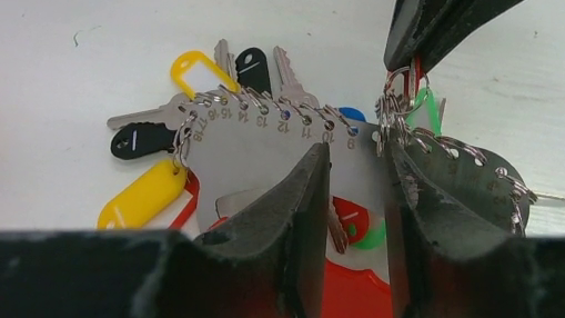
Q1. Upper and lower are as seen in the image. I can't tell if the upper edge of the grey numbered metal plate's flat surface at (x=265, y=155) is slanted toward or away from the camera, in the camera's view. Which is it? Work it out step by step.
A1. Normal (right, down, forward): (-0.45, 0.13, -0.88)
Result: Toward the camera.

